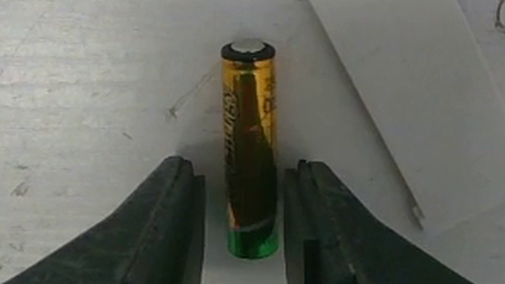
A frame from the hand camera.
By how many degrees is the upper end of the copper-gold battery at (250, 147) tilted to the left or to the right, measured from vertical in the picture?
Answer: 2° to the left
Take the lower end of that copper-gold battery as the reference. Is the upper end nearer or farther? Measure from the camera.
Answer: nearer
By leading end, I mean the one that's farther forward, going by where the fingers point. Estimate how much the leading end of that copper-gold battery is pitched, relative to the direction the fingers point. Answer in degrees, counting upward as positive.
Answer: 61
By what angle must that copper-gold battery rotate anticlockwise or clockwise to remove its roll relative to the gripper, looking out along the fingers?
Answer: turn it 2° clockwise
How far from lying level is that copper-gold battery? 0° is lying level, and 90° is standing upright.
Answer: 2°
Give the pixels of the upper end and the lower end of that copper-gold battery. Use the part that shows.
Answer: (247, 39) and (253, 257)
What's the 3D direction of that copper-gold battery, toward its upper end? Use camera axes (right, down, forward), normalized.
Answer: [-0.03, -0.90, -0.43]
